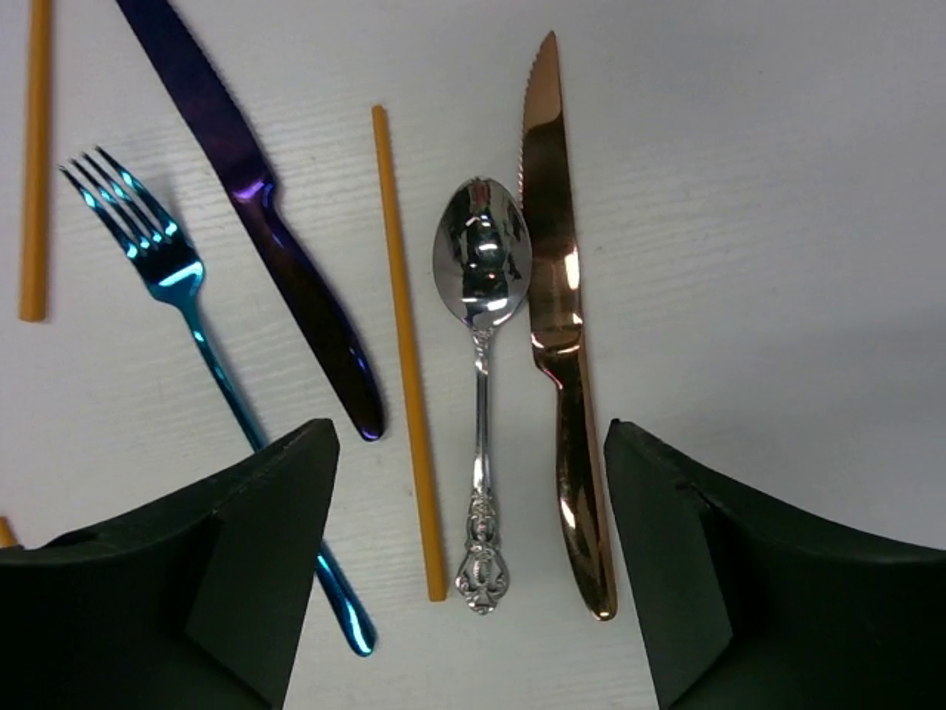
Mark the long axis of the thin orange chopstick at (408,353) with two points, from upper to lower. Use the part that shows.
(377,104) and (440,601)
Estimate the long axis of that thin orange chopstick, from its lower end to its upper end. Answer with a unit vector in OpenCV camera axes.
x=-0.11, y=-0.99, z=-0.11
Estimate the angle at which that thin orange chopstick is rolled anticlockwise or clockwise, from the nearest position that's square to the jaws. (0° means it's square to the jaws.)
8 degrees anticlockwise
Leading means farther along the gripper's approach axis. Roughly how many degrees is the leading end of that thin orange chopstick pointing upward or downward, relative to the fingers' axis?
47 degrees up
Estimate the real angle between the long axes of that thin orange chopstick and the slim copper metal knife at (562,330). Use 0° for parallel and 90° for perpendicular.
0 degrees
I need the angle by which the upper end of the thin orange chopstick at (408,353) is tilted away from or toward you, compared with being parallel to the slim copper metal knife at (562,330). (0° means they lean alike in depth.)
0 degrees
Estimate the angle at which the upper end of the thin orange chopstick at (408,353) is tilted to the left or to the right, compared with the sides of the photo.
7 degrees left
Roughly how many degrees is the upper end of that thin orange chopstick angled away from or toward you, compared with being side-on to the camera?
7 degrees toward
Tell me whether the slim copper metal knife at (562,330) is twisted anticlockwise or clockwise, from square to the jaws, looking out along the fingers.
Anticlockwise
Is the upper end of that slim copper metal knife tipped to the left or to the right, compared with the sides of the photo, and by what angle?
6 degrees left
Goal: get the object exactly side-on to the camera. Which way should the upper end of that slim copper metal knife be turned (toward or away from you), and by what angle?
Turn it 6 degrees away from me
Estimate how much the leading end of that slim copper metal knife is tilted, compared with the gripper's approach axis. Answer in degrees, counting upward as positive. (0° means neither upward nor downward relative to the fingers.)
47
